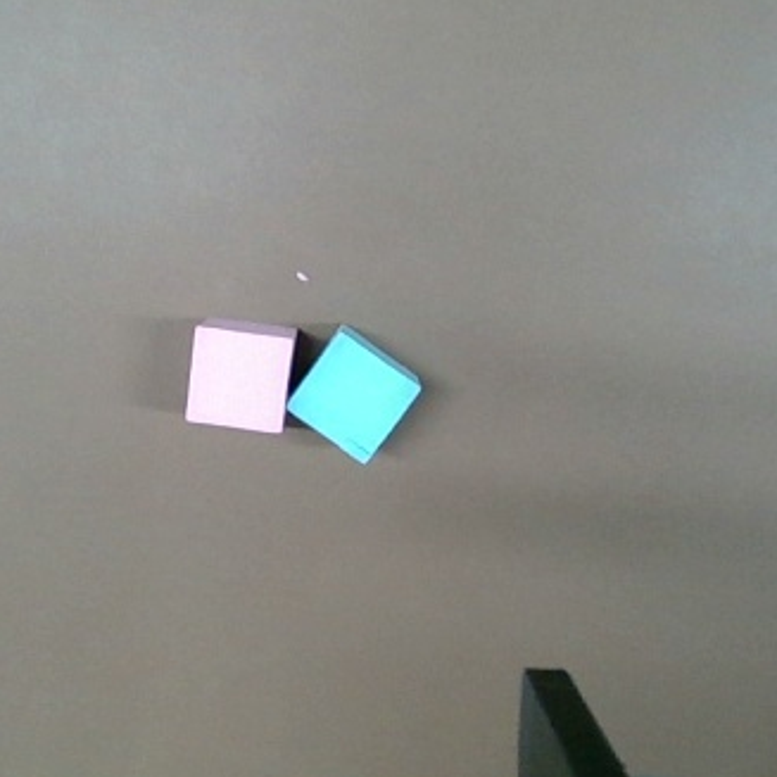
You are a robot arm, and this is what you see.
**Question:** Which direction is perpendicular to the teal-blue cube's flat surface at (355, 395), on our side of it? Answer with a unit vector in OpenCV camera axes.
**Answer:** (0.04, 0.16, -0.99)

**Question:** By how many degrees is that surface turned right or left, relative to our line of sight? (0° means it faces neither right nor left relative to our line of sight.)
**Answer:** right by 1°

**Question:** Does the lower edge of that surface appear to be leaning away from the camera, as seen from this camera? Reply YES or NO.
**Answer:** YES

